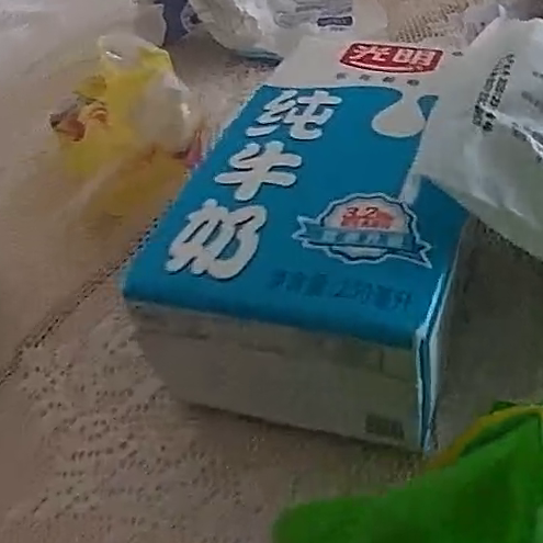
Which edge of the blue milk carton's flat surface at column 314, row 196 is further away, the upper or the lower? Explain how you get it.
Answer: Normal (right, down, forward): (-0.17, -0.67, -0.72)
Result: The upper edge
